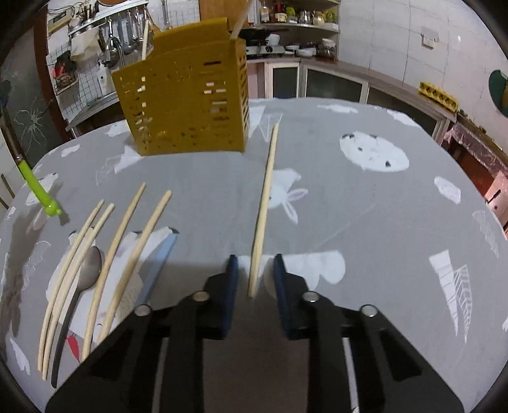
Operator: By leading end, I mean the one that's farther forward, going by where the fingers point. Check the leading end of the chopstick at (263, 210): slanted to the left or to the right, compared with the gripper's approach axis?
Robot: to the right
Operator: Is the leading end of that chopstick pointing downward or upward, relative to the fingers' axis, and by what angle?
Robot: 35° upward
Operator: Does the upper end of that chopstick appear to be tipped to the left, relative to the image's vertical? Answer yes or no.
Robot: no
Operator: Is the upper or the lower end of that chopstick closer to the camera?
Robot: the lower end
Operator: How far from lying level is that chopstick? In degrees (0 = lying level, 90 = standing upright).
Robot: 0°
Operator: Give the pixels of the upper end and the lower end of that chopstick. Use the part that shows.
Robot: (276, 122) and (249, 297)
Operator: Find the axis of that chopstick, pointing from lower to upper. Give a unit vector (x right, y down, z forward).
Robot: x=0.15, y=-0.75, z=0.64
